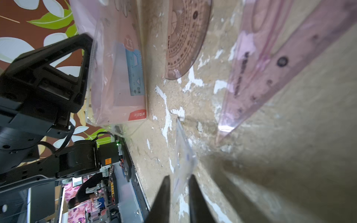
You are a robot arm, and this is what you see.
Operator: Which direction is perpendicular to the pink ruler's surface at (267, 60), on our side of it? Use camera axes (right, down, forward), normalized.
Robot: (-0.82, 0.11, -0.56)
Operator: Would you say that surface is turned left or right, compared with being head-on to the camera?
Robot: Left
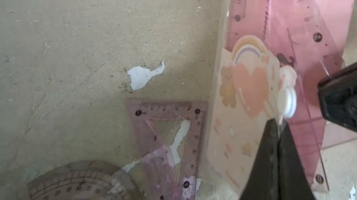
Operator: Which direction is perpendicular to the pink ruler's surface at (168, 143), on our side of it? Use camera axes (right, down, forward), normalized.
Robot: (-0.16, -0.20, -0.97)
